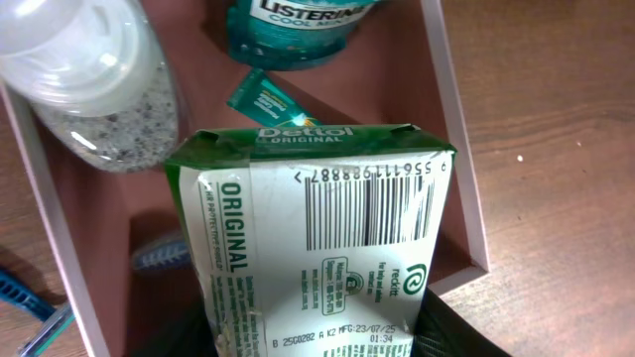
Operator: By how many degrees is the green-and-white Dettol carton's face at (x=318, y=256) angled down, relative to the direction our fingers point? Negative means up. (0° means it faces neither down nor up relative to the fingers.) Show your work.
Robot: Normal (right, down, forward): [0.13, 0.36, -0.92]
Fingers: [0.01, -0.44, 0.90]
Result: -5
